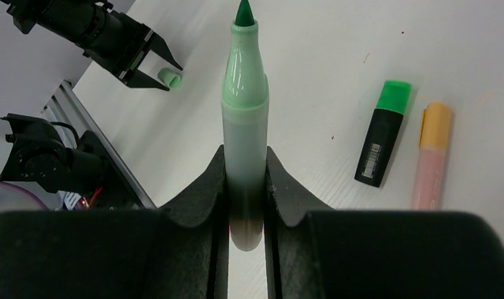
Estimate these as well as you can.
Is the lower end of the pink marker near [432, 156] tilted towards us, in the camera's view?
yes
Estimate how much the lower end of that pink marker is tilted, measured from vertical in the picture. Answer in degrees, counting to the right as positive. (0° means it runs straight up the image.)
-7
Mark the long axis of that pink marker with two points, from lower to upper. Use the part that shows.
[425, 211] and [439, 102]
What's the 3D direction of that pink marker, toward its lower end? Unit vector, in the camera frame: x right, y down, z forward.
(-0.25, 0.97, -0.09)
